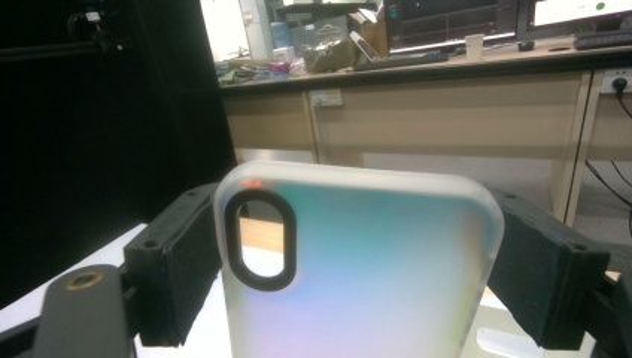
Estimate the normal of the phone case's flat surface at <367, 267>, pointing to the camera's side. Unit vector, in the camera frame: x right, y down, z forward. (-0.07, 0.37, -0.93)
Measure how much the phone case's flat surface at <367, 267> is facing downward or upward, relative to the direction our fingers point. 4 deg downward.
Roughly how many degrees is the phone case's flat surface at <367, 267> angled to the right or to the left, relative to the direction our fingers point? 4 deg to the left.
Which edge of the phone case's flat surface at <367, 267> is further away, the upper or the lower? The lower edge.
